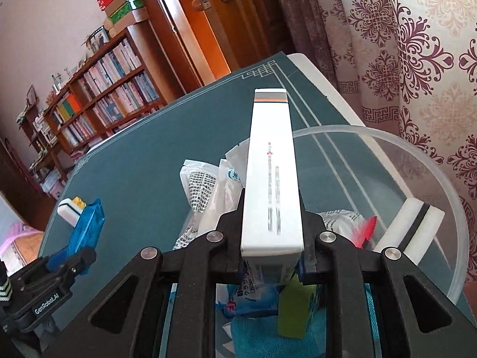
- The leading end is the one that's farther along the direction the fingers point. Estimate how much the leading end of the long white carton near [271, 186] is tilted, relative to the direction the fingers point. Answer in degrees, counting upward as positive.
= 30
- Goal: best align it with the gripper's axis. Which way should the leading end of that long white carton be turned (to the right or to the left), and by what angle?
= turn it right by 1°
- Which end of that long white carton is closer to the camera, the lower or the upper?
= lower
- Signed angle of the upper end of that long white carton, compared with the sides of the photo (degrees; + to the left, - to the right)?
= 1
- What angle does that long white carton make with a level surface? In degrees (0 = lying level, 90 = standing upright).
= 5°
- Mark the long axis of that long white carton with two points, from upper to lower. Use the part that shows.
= [269, 88] and [273, 283]
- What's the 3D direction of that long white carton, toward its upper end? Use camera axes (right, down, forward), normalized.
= [0.08, -0.83, 0.56]
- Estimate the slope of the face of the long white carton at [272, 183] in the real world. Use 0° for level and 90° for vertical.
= 18°
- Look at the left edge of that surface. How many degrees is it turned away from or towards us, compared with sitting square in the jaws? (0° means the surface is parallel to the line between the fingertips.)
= away by 2°
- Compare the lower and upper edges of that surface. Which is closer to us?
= lower
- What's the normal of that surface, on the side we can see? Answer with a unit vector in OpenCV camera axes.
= [-0.13, -0.57, -0.81]
